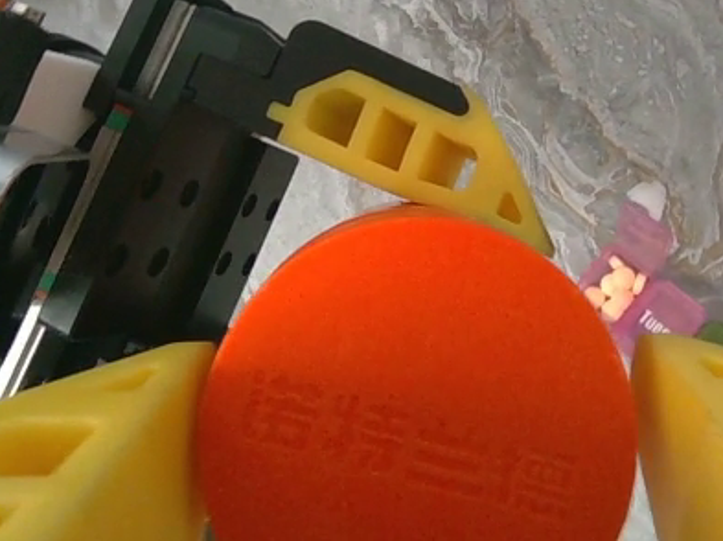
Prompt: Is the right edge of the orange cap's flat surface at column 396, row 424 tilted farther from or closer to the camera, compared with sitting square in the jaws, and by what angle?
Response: farther from the camera by 3 degrees

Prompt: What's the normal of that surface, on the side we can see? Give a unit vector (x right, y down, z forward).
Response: x=-0.04, y=0.07, z=-1.00

